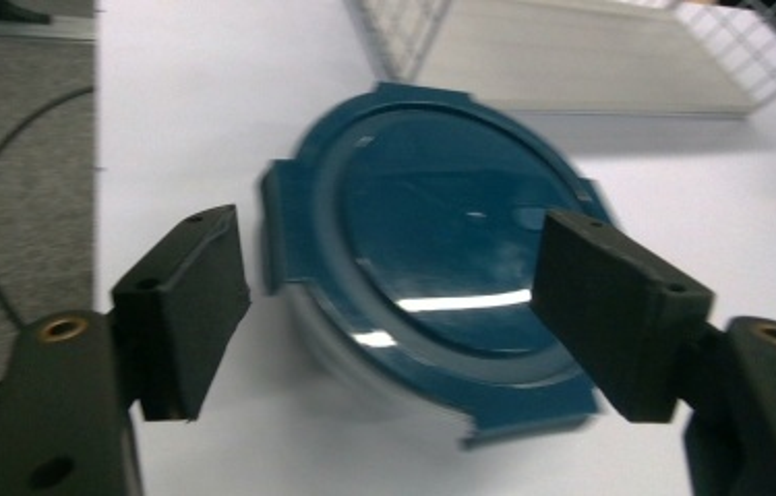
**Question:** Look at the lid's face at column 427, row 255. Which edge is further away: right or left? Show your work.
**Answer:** Normal (right, down, forward): (0.33, -0.49, -0.81)
Result: right

